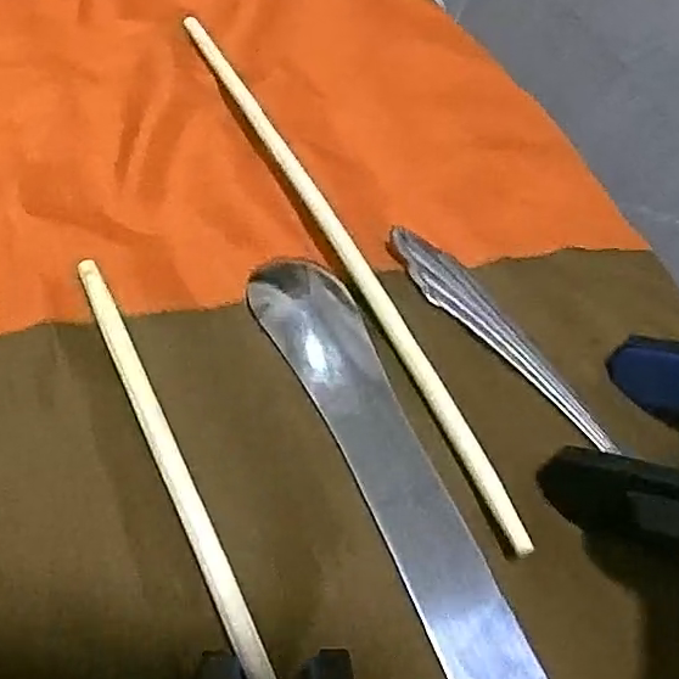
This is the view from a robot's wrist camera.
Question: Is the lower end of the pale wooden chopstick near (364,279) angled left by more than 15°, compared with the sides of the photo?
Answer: No.

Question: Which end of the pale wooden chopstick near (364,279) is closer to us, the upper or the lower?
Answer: Lower.

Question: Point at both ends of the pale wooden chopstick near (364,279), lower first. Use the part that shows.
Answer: (525,555) and (184,18)

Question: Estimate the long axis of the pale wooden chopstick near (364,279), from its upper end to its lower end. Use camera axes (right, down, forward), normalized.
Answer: x=0.45, y=0.79, z=-0.42

